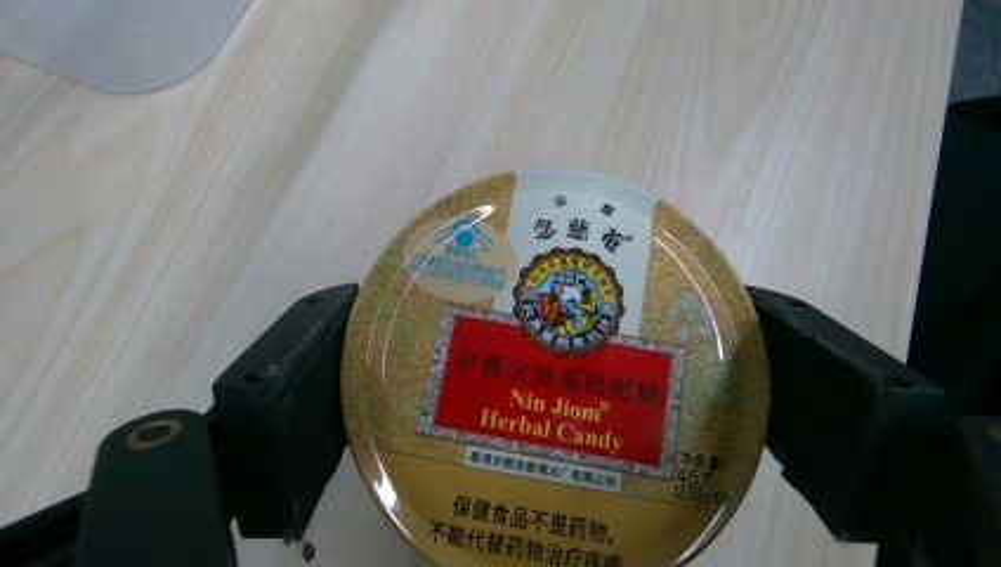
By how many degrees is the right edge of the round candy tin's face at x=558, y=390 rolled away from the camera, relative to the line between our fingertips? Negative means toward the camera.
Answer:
0
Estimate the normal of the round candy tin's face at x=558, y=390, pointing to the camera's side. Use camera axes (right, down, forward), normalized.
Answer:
(-0.01, -0.17, -0.99)
